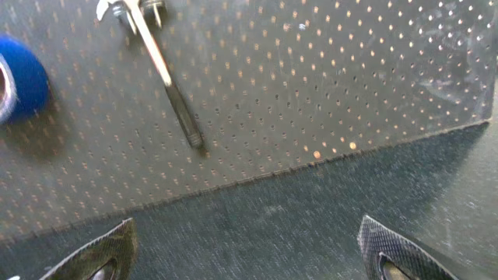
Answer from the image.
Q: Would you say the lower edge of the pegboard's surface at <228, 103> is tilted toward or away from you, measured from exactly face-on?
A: Away
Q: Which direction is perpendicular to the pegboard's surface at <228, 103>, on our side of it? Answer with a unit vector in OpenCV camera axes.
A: (0.11, 0.32, -0.94)
